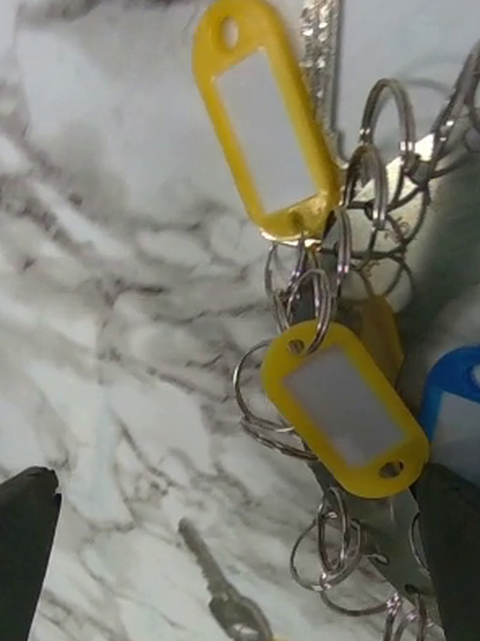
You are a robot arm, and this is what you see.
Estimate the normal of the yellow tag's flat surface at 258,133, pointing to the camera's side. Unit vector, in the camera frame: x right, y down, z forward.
x=-0.55, y=0.35, z=-0.76
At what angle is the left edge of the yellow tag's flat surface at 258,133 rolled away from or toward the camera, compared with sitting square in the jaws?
away by 32 degrees
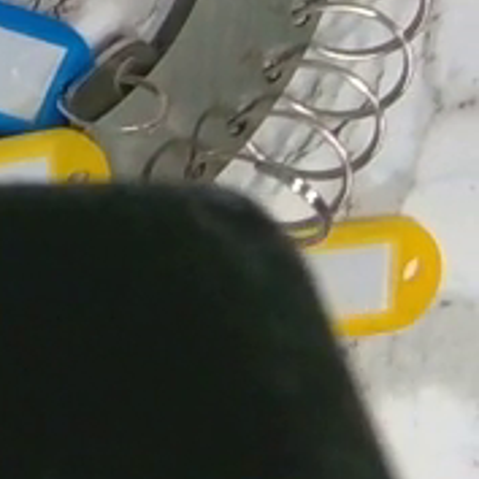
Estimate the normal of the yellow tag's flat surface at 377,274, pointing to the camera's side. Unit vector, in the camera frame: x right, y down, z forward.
x=0.63, y=0.36, z=-0.69
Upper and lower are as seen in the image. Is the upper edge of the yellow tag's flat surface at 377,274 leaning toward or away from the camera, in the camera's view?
toward
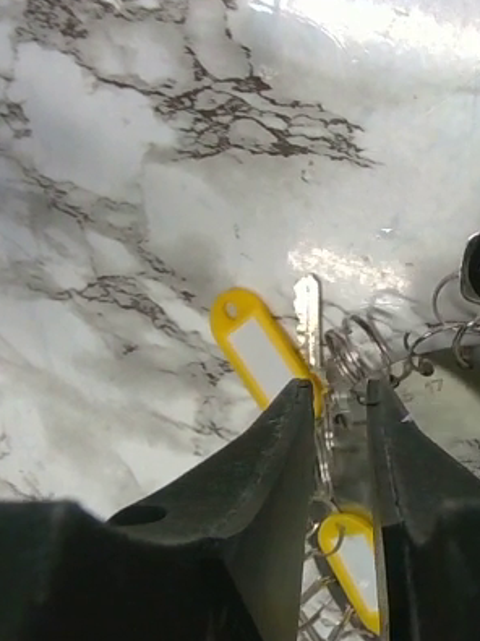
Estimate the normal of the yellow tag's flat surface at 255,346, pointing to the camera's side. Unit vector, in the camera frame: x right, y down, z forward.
x=-0.59, y=0.24, z=-0.77
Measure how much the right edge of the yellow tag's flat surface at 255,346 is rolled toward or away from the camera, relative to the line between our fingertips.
toward by 26 degrees
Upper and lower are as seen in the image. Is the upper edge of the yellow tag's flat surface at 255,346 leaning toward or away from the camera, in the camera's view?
toward
